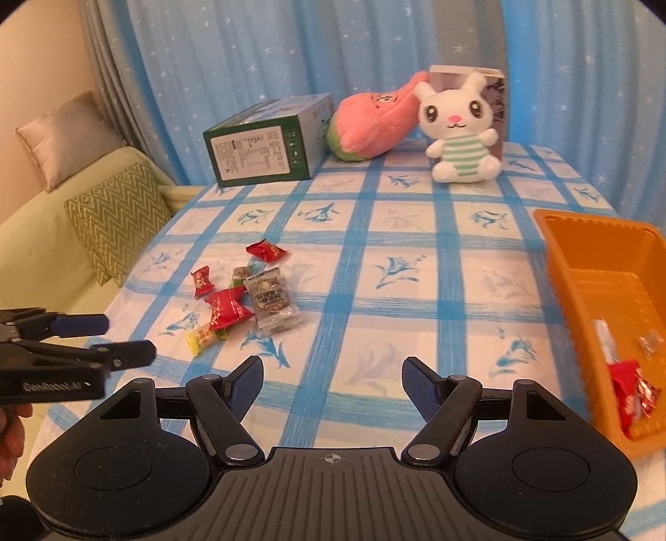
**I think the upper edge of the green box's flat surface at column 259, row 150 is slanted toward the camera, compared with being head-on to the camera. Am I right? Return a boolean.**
true

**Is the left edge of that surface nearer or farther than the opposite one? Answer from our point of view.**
farther

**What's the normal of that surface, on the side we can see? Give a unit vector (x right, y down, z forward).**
(-0.22, 0.63, -0.75)

